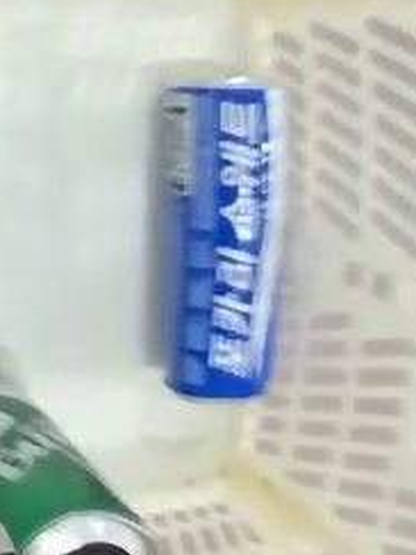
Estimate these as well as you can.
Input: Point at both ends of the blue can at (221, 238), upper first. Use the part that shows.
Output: (213, 78) and (217, 398)
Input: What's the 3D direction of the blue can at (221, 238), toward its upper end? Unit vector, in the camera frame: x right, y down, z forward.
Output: [0.00, -0.99, -0.17]
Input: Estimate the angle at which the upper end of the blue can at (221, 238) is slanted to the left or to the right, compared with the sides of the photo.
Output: to the left by 1 degree
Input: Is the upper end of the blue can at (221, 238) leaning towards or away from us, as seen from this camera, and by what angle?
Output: towards us by 8 degrees
